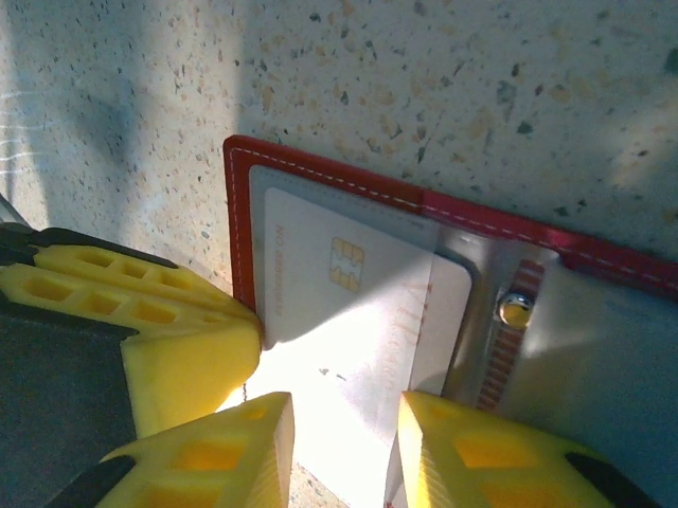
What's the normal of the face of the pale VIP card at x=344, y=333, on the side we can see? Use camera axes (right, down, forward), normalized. x=-0.65, y=0.29, z=-0.70
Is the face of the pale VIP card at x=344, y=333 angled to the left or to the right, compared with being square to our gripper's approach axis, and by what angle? left by 40 degrees
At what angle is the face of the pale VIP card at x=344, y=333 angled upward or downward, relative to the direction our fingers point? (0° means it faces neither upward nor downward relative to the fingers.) up by 4 degrees
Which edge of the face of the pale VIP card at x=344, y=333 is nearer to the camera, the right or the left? right
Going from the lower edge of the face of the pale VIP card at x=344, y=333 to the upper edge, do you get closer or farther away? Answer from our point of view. closer
